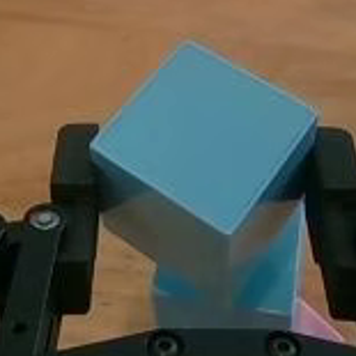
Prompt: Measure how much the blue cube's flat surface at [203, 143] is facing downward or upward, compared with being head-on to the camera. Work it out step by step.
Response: Normal (right, down, forward): x=0.01, y=-0.47, z=-0.88
Result: up by 30°

